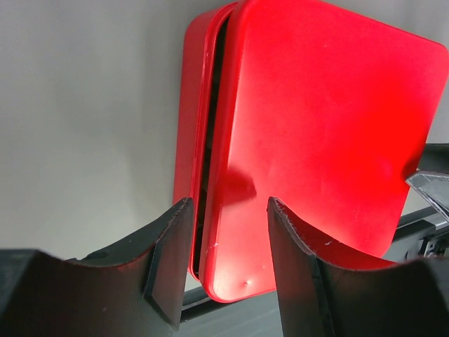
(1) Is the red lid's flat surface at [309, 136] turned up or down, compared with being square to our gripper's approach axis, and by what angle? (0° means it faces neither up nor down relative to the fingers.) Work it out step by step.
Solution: Normal (right, down, forward): (0.40, 0.31, -0.86)
Fingers: (0.02, -0.76, 0.65)
Result: 30° up
